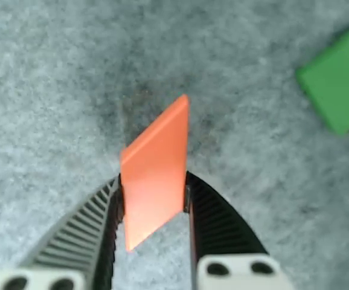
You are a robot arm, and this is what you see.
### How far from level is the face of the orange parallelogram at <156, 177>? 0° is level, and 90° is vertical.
5 degrees

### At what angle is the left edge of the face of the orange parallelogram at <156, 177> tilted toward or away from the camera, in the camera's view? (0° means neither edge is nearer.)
Toward the camera by 2 degrees

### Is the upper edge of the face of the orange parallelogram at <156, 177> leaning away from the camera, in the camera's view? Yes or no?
No

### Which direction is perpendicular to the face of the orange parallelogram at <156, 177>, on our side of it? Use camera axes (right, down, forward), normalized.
x=0.09, y=0.48, z=-0.87

